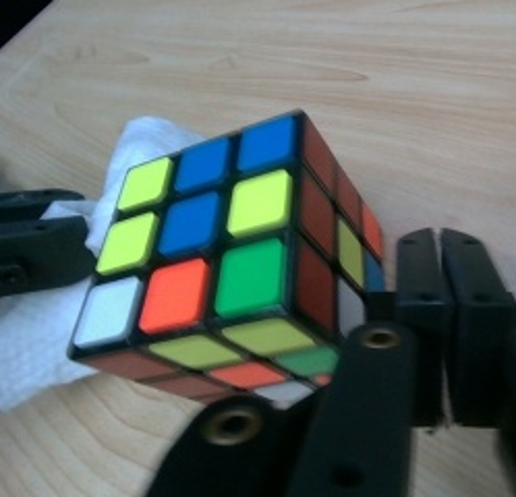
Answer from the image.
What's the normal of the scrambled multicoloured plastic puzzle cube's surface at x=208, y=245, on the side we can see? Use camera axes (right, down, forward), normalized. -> (-0.51, -0.51, -0.69)
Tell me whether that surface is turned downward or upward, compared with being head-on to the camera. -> up
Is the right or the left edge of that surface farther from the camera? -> left
